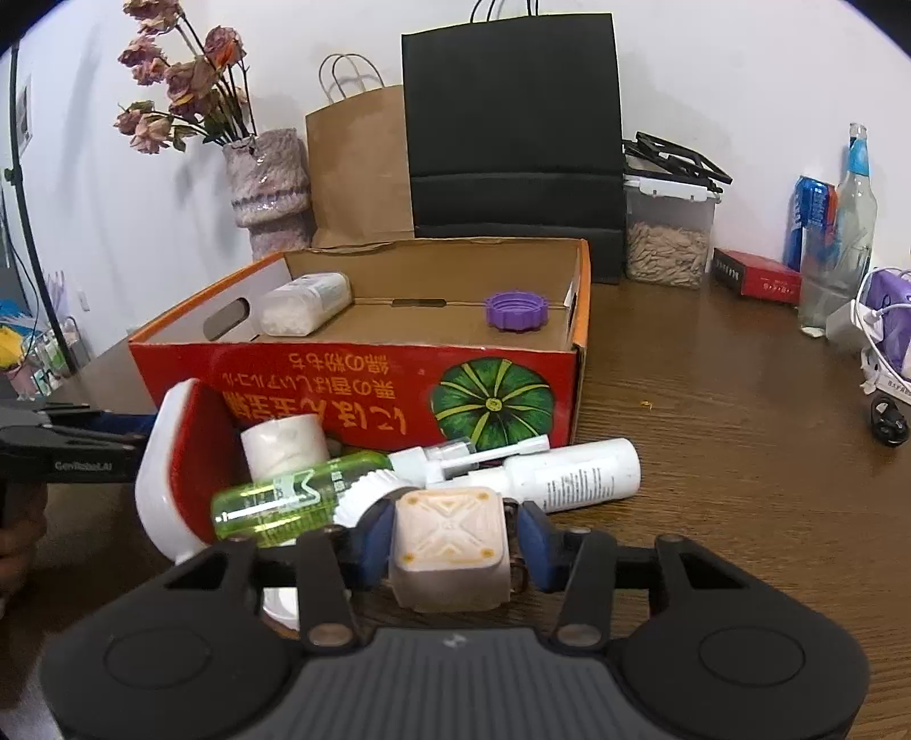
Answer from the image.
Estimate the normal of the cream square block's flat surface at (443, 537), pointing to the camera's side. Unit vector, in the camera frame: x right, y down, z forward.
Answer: [-0.08, -0.76, -0.64]
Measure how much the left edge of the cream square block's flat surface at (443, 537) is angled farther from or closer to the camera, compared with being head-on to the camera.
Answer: Farther by 7°.
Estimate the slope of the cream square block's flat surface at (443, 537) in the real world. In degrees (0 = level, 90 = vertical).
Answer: 10°.
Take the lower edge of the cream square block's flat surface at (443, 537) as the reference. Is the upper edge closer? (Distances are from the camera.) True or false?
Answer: False.
